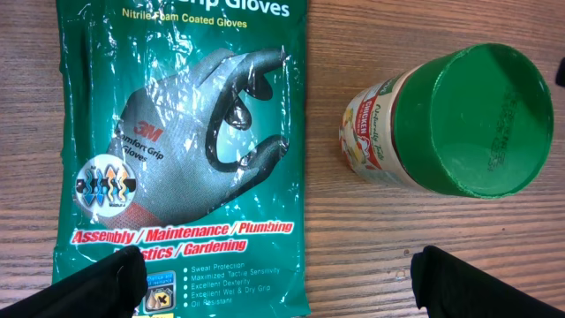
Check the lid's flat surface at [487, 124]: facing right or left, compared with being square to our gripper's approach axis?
Right

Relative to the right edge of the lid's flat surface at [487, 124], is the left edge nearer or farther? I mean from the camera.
Nearer

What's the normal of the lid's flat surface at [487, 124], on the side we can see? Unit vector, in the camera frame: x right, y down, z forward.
(0.22, 0.00, -0.98)

